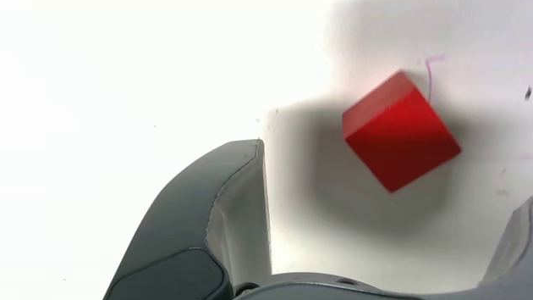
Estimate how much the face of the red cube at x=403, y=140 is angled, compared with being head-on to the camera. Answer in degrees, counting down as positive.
21
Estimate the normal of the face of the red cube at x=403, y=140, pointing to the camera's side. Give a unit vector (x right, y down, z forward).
x=-0.19, y=0.38, z=-0.91
